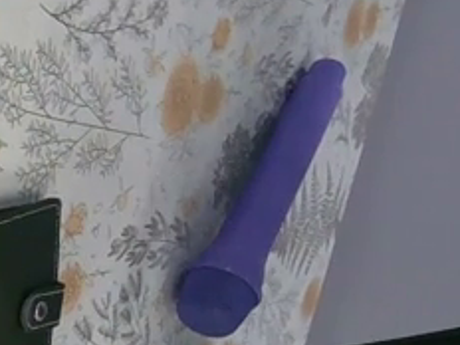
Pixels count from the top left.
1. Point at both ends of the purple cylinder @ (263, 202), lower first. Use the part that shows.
(200, 333) and (332, 60)
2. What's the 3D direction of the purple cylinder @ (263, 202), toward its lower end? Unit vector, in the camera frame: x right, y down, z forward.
x=-0.32, y=0.70, z=-0.64
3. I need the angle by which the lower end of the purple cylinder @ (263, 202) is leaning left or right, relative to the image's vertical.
26° left.
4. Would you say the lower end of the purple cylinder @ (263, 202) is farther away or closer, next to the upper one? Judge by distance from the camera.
Closer.
